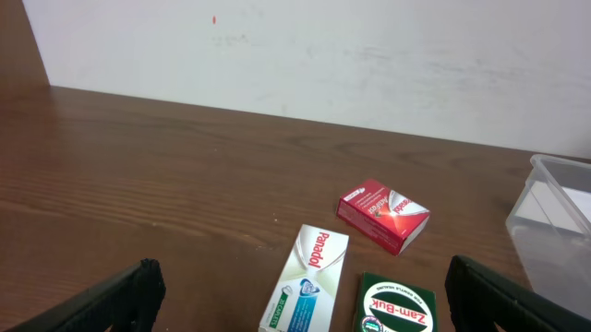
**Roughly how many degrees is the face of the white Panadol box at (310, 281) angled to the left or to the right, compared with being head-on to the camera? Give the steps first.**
Normal (right, down, forward): [0.09, -0.85, -0.53]
Result: right by 9 deg

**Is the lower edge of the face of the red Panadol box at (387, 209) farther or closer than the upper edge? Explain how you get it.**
Normal (right, down, forward): [0.10, -0.83, -0.55]
Result: closer

